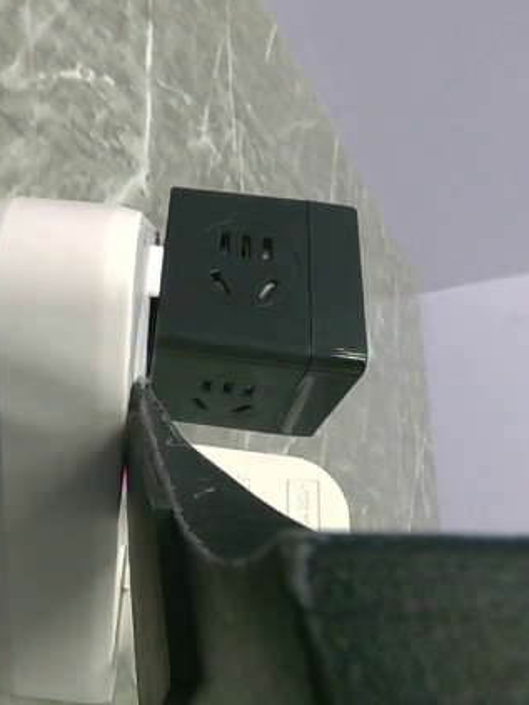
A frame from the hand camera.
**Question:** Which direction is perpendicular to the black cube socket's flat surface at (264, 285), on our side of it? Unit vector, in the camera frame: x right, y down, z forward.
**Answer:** x=0.24, y=-0.47, z=-0.85

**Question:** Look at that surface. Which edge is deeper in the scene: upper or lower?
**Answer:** the upper edge

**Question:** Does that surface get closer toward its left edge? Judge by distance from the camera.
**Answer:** yes

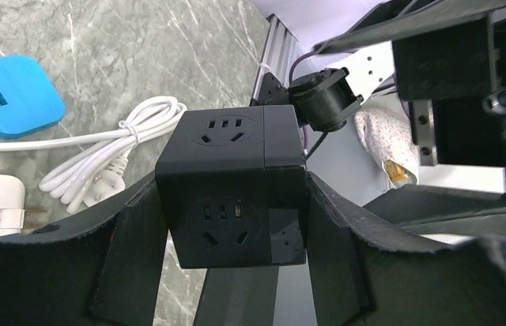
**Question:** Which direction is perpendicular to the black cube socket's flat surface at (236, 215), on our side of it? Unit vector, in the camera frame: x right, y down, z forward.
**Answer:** x=-0.02, y=0.44, z=-0.90

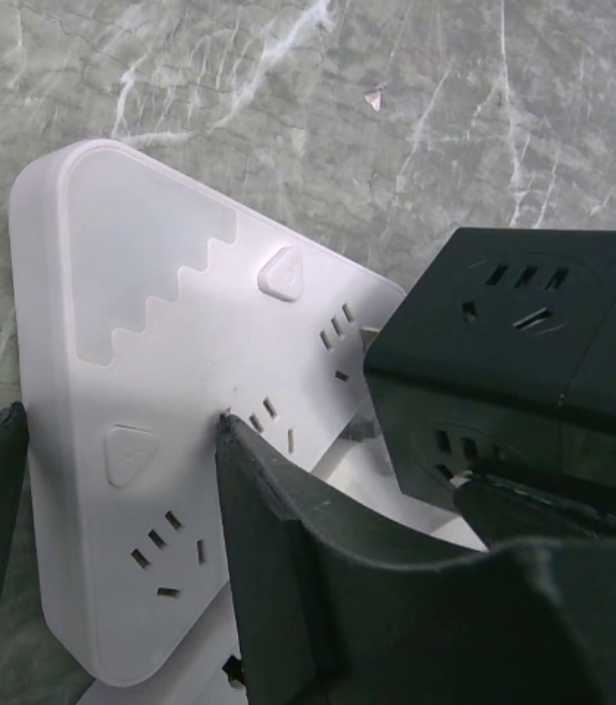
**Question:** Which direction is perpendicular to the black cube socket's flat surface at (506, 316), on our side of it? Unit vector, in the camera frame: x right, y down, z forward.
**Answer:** x=-0.37, y=-0.65, z=-0.66

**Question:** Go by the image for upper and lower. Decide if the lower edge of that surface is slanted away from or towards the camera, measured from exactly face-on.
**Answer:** towards the camera

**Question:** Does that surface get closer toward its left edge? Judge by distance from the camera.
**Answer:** no

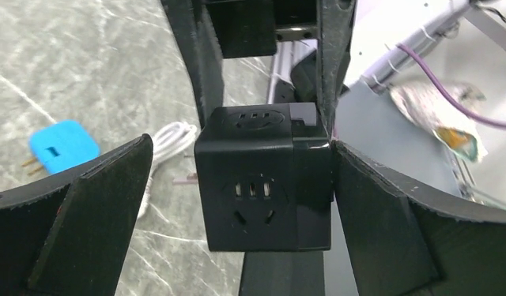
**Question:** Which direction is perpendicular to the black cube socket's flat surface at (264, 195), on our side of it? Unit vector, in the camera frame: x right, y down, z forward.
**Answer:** x=-0.01, y=0.38, z=-0.93

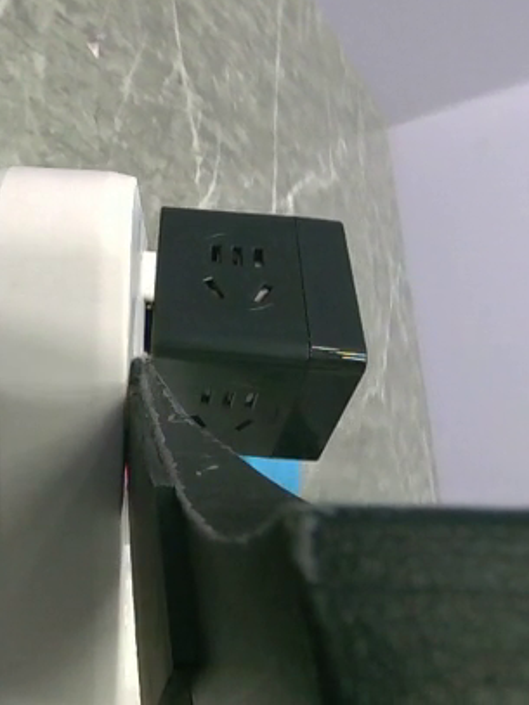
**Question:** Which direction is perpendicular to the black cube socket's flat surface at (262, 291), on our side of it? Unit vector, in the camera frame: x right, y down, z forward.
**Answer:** x=0.27, y=-0.53, z=-0.80

